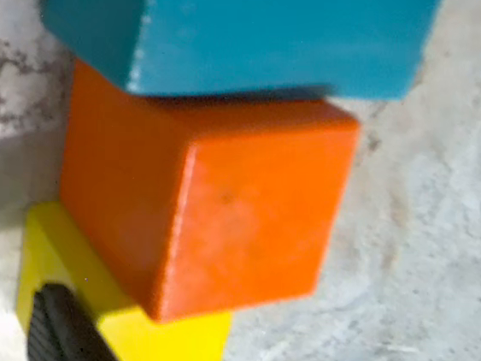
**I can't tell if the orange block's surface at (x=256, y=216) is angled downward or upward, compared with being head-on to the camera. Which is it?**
downward

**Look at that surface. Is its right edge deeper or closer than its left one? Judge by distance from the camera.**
deeper

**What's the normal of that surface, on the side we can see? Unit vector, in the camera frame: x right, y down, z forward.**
x=0.63, y=0.51, z=-0.59

